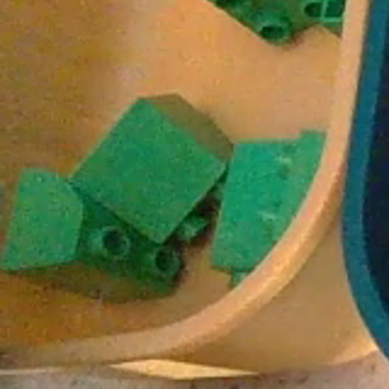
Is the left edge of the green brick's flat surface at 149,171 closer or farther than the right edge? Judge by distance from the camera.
Farther
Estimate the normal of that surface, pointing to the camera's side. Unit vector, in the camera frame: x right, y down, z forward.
(-0.27, 0.07, -0.96)
